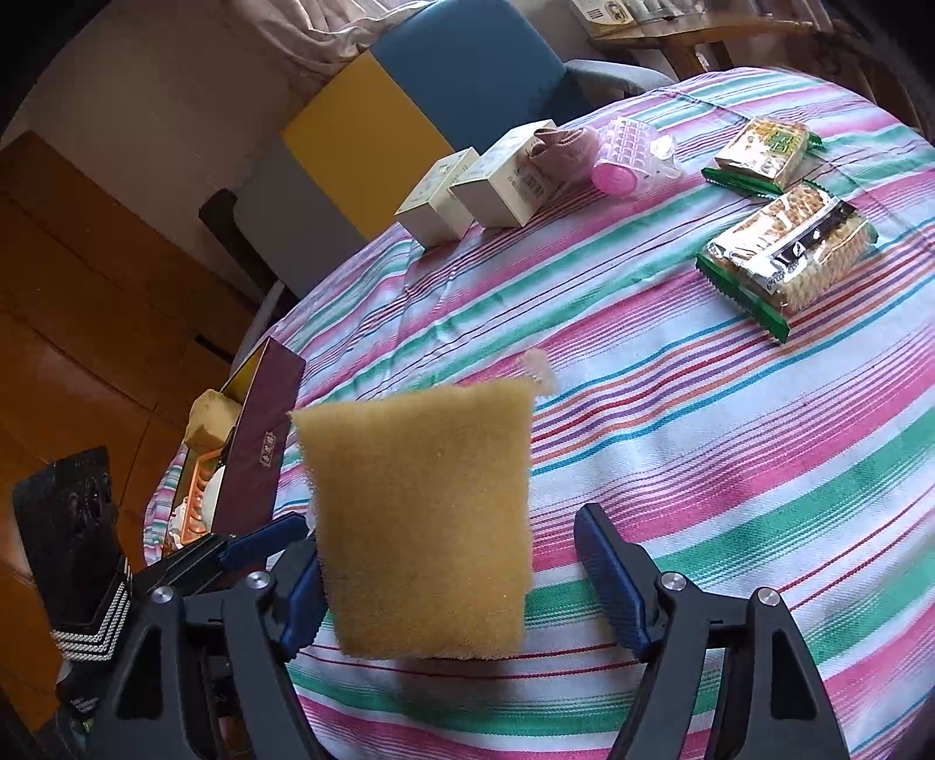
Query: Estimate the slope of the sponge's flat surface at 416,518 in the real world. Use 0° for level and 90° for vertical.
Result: 49°
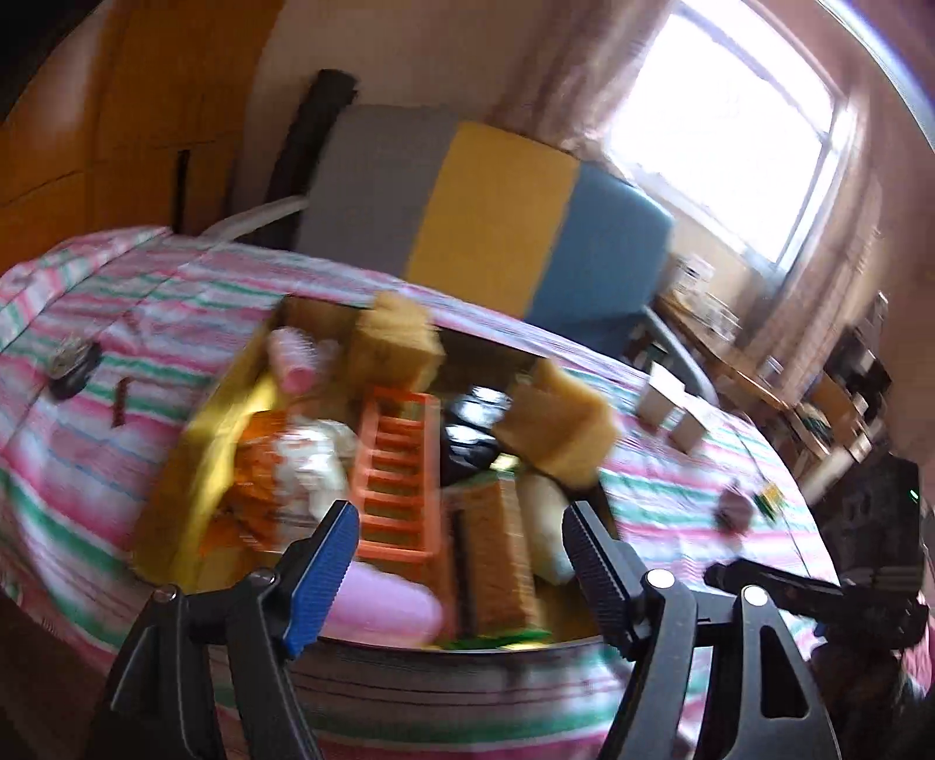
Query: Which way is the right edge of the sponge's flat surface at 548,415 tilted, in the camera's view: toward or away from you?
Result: Toward
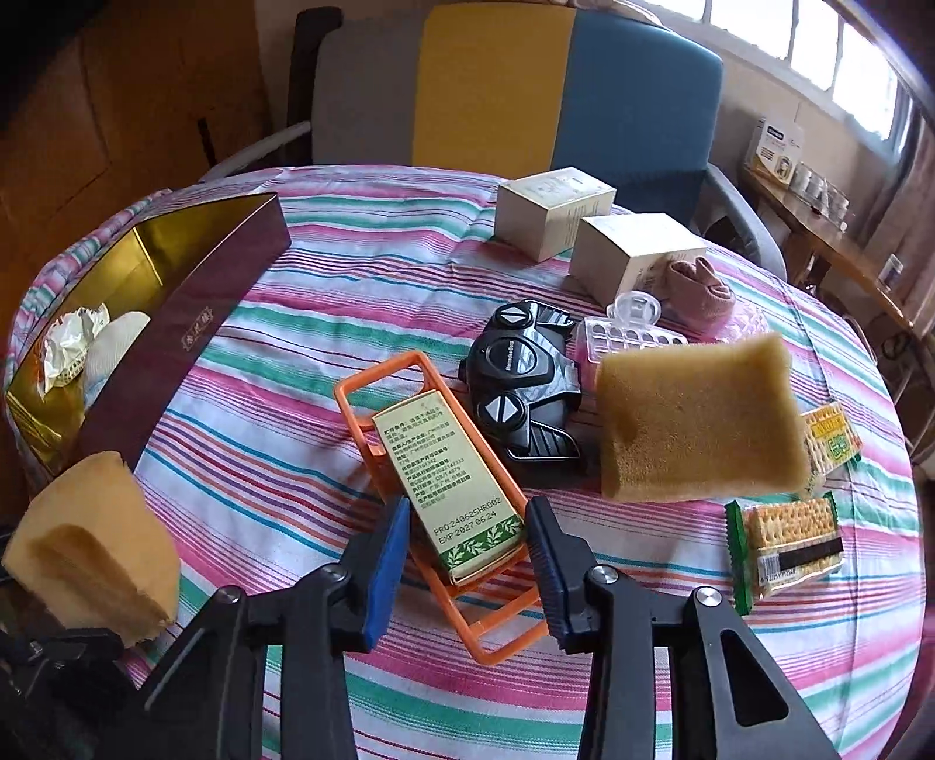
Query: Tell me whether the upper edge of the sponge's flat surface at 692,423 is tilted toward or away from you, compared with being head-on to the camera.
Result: Away
